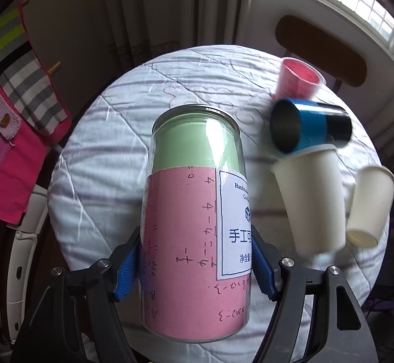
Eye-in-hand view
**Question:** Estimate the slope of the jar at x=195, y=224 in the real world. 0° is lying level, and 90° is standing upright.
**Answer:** 2°

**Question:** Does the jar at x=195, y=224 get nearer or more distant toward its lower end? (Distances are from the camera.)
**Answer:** nearer

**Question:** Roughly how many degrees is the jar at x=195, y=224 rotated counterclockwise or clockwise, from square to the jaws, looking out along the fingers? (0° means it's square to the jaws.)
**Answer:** CW by 1°

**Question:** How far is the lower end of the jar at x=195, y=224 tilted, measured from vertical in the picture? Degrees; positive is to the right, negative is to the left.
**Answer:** -1

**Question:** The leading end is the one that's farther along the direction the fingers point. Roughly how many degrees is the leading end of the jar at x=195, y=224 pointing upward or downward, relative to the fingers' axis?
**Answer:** up by 52°

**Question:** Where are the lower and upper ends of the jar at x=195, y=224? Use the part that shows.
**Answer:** x=192, y=342 and x=197, y=104

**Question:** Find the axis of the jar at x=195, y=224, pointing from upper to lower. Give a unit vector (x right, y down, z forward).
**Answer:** [-0.01, 0.92, -0.40]

